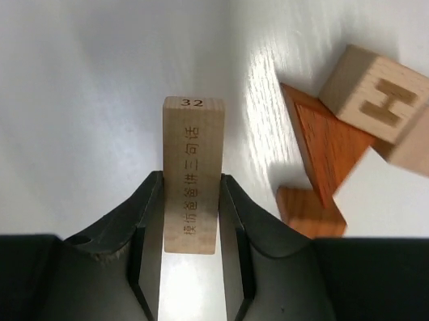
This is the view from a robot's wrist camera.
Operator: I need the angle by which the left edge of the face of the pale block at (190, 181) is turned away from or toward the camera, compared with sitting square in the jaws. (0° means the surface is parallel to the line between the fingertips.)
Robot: away from the camera by 2 degrees
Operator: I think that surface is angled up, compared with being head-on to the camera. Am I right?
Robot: no
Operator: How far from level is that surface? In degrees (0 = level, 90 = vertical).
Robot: 1 degree
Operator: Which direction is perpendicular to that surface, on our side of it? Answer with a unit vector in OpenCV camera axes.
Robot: [0.02, 0.48, -0.88]
